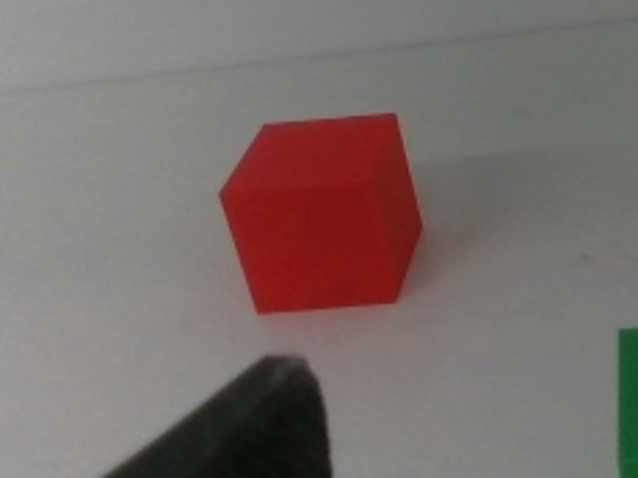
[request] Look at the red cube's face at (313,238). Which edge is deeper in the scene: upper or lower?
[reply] Lower
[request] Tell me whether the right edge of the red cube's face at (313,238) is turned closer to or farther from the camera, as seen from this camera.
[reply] Closer
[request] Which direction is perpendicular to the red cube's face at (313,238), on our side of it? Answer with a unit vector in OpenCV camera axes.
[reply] [-0.21, 0.53, -0.82]
